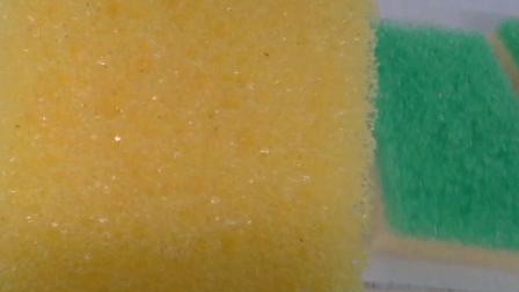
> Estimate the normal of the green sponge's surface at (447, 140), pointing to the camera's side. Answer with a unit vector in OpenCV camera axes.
(0.25, -0.60, -0.76)
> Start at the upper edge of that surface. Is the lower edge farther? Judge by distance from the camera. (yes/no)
No.
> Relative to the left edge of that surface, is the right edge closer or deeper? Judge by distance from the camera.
Deeper.
